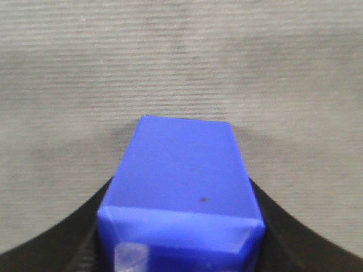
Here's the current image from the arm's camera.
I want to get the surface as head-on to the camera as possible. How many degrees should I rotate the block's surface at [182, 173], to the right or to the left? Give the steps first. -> Normal (right, down, forward): [0.07, -0.87, -0.49]
Result: turn it 7° left
